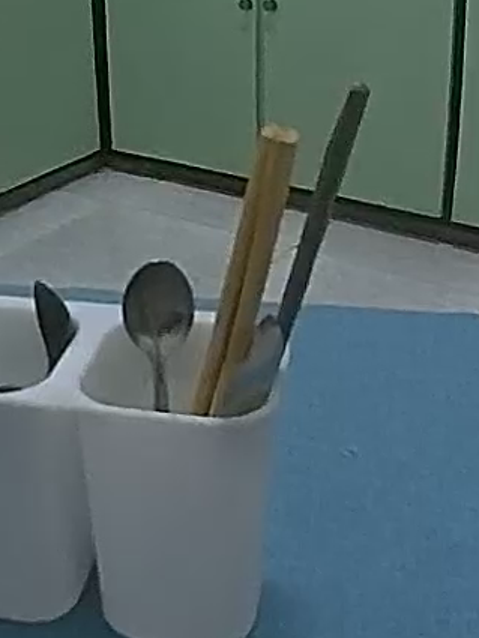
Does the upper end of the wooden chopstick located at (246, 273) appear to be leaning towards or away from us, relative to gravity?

Towards

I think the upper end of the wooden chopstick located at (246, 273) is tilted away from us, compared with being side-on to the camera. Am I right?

No

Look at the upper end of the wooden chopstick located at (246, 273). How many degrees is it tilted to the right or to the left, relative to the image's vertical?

Right by 15 deg

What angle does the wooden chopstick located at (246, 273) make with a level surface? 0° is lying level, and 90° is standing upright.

72 deg

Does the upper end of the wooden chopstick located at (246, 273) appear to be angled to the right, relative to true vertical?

Yes

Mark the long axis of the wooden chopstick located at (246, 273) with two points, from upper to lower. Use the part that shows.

(285, 127) and (205, 418)

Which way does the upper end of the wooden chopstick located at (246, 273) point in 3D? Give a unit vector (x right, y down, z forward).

[0.21, -0.73, -0.66]

